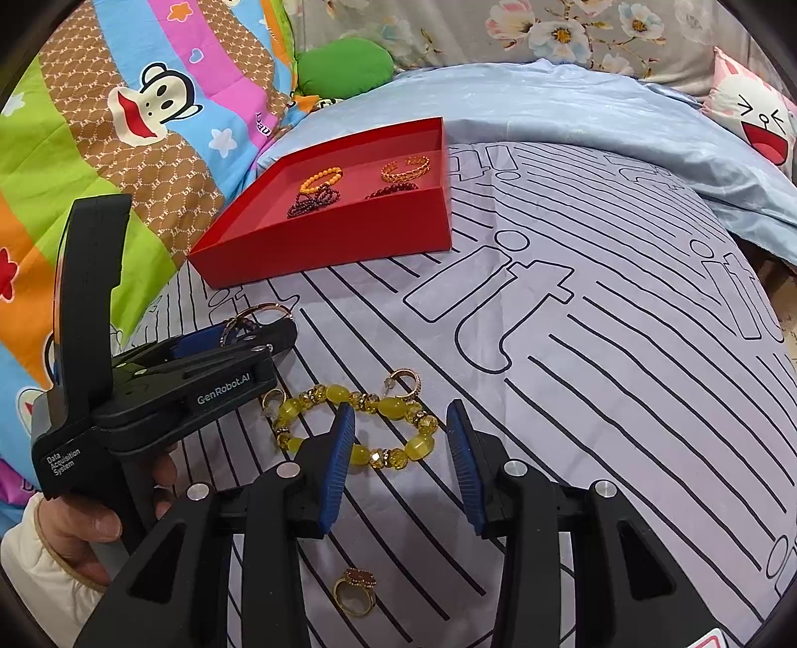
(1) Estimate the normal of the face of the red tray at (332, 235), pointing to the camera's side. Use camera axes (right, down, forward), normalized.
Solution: [-0.10, 0.79, -0.60]
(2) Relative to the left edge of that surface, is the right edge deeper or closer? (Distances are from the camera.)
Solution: closer
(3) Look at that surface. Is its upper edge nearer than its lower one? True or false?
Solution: true
